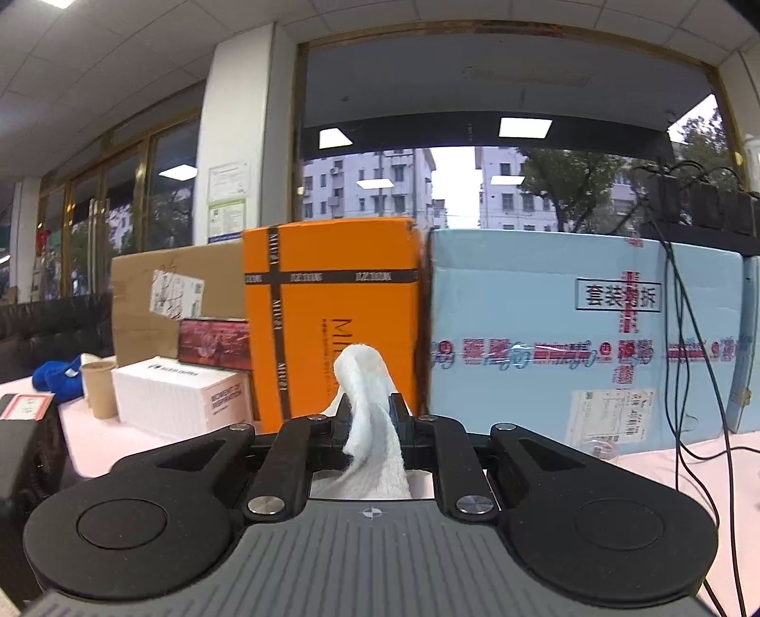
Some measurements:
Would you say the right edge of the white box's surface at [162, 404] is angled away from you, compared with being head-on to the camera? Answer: no
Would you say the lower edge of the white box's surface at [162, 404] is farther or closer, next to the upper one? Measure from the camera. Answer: farther
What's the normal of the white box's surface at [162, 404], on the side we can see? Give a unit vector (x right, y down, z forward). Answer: [-0.21, 0.08, -0.97]
